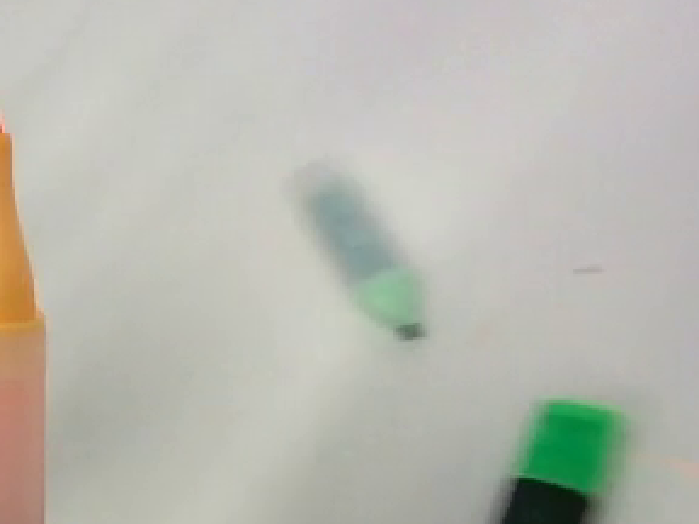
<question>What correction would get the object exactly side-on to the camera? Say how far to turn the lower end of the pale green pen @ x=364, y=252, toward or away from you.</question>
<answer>Turn it 41 degrees away from me</answer>
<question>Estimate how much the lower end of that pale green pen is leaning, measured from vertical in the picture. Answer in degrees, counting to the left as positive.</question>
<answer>-33</answer>
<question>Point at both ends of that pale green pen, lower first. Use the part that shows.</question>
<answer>x=419, y=337 and x=309, y=167</answer>
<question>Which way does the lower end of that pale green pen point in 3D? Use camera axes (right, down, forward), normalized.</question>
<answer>x=0.40, y=0.65, z=-0.65</answer>
